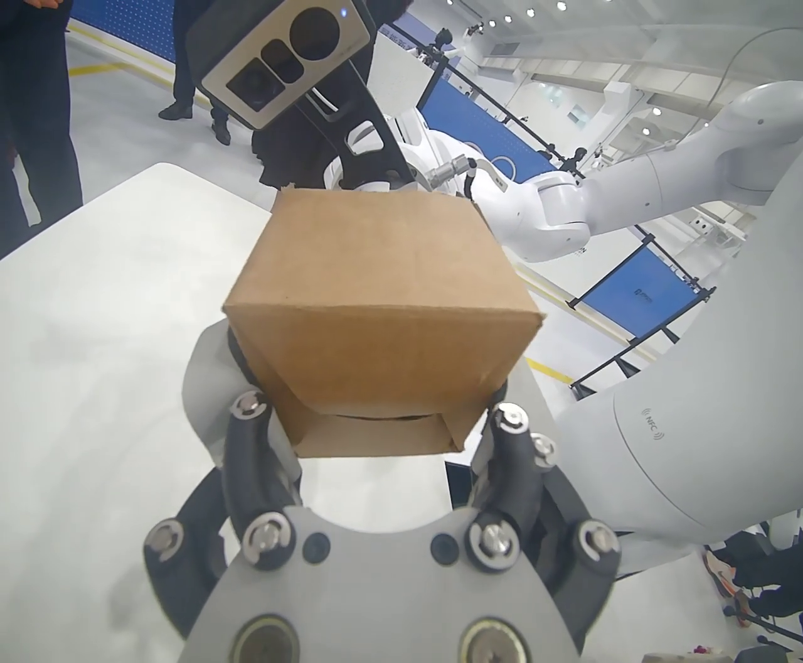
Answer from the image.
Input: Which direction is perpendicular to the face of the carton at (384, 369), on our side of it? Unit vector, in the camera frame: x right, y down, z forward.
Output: [0.07, 0.72, -0.69]
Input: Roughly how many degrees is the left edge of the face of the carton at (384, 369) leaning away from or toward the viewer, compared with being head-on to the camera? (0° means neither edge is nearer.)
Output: toward by 3 degrees
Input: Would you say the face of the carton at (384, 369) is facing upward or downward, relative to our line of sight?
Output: down
